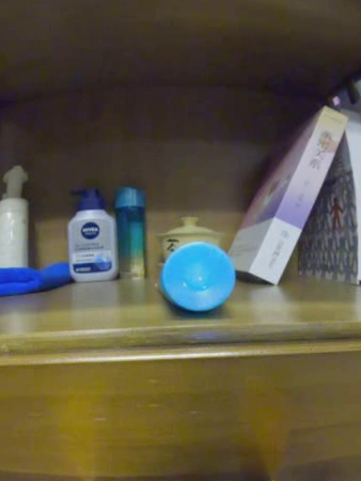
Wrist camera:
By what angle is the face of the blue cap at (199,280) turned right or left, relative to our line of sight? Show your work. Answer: Normal (right, down, forward): [0.07, -0.19, -0.98]
Result: 7 degrees right
